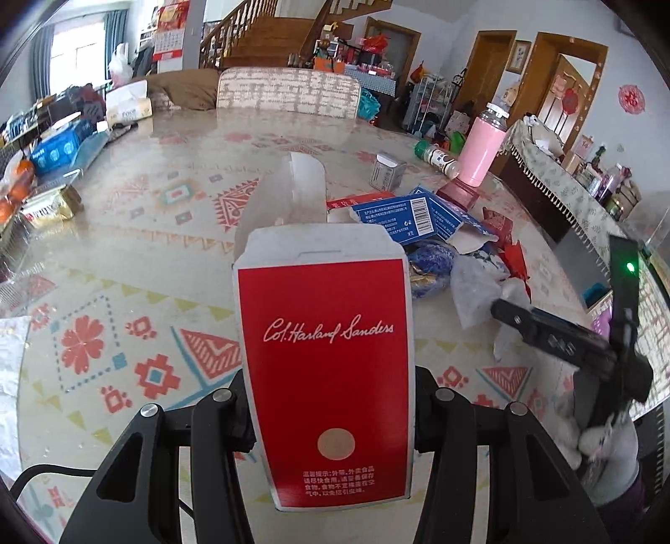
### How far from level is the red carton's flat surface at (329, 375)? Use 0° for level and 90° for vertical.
31°.

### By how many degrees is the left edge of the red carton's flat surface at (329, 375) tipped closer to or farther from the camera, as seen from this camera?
Closer to the camera by 4°.

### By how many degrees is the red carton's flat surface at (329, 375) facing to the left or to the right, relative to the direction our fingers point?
To the right by 4°.

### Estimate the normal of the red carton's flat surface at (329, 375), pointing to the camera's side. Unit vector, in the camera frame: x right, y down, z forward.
x=0.08, y=-0.18, z=-0.98

